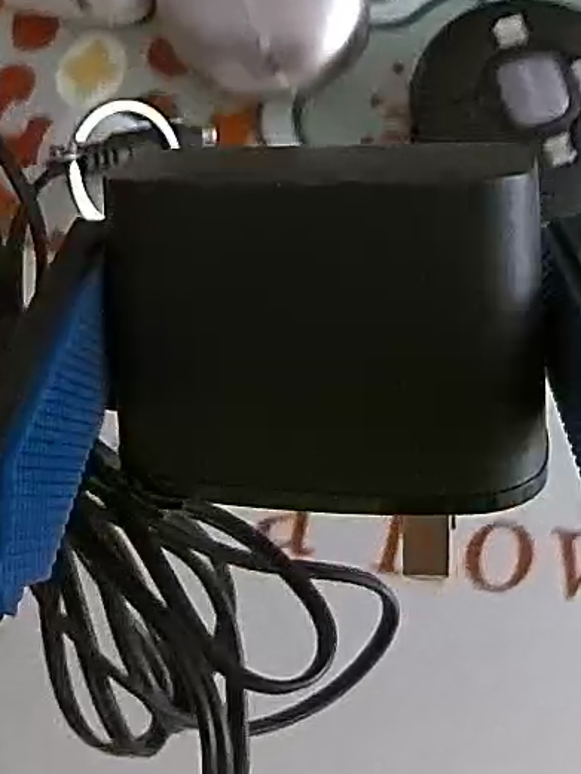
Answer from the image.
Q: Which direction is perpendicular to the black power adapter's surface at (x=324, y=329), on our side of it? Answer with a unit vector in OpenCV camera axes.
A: [-0.15, 0.20, -0.97]
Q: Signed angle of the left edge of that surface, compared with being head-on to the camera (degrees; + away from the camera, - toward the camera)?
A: 7
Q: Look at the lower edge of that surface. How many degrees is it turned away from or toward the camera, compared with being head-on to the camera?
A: Away by 8 deg
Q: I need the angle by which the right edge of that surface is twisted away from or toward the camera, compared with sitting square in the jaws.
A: Toward by 7 deg
